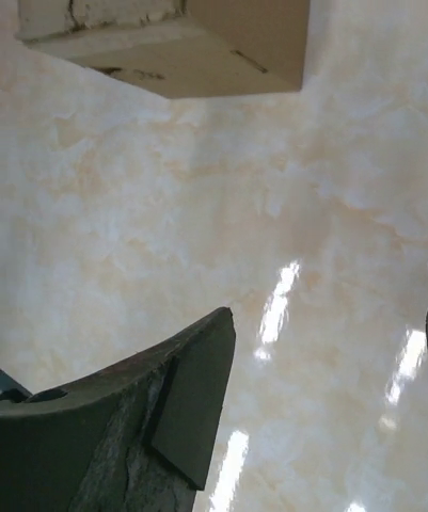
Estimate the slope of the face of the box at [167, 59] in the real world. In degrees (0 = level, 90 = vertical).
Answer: 88°.
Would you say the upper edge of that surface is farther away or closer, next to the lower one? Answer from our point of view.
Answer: Closer.
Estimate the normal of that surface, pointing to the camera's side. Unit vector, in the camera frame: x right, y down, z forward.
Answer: x=-0.02, y=0.99, z=0.10
